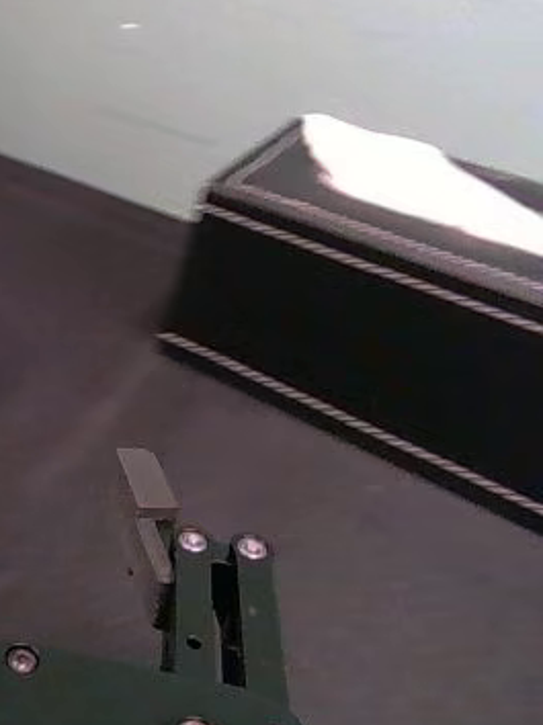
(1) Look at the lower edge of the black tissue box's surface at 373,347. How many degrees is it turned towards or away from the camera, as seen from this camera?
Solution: away from the camera by 27 deg
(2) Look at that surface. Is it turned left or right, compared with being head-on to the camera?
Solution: left
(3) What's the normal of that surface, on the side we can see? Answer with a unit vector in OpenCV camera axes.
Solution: [-0.35, 0.46, -0.82]
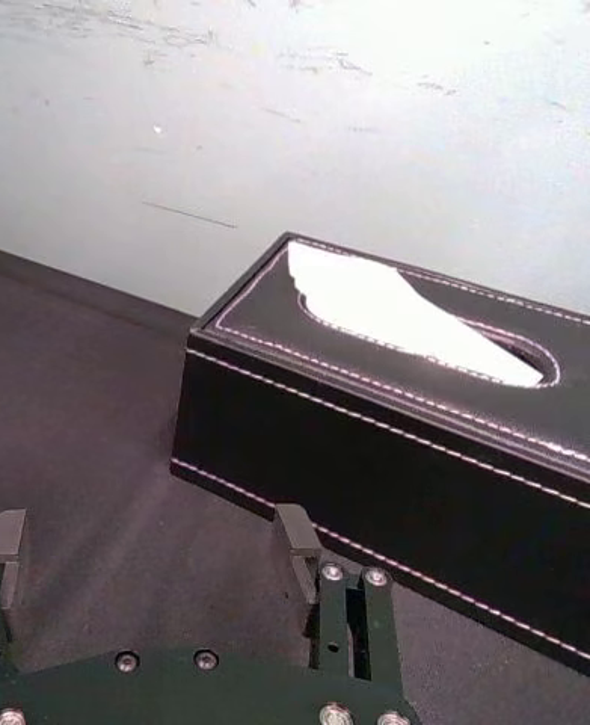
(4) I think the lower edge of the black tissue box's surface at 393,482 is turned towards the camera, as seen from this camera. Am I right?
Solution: no
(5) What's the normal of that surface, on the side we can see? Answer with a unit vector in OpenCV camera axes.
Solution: [-0.34, 0.51, -0.79]
